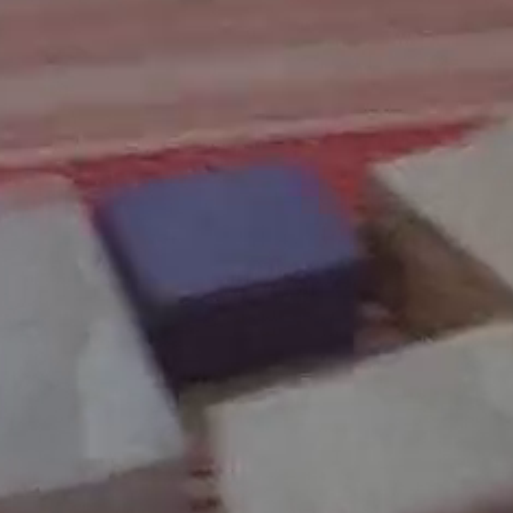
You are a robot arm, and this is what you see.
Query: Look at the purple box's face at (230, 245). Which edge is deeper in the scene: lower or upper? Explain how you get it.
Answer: Normal (right, down, forward): (0.01, -0.80, -0.59)
Result: upper
